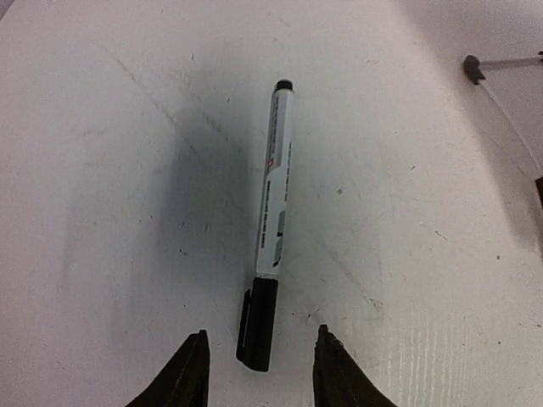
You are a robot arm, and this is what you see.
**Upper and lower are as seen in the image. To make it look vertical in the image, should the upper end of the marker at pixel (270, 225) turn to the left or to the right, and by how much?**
turn it 7° left

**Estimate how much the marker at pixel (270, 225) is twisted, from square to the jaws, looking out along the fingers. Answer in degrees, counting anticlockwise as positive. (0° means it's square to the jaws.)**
-10

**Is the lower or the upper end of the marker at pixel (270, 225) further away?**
upper

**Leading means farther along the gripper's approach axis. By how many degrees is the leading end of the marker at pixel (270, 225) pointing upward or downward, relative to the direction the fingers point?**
48° up

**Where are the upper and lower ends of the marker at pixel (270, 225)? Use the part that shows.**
(287, 80) and (252, 370)

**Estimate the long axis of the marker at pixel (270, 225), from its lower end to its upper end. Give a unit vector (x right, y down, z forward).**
x=0.12, y=-0.96, z=0.27

